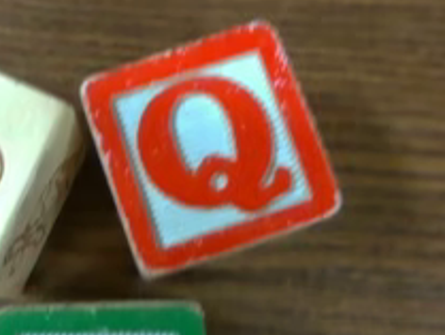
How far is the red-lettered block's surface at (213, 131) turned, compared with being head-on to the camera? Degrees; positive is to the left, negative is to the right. -5
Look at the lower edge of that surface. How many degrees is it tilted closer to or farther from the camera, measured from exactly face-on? 12° closer.
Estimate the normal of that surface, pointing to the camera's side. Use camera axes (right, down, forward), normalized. x=0.09, y=-0.16, z=-0.98
